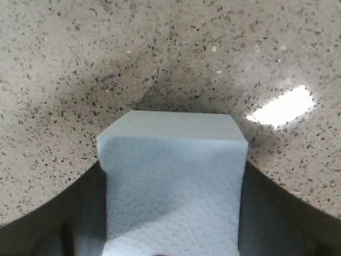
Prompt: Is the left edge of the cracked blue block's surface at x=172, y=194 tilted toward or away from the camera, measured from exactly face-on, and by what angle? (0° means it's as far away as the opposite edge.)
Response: 3° away from the camera

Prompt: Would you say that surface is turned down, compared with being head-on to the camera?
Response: yes

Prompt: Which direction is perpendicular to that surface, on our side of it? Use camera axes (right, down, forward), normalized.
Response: (-0.05, 0.19, -0.98)

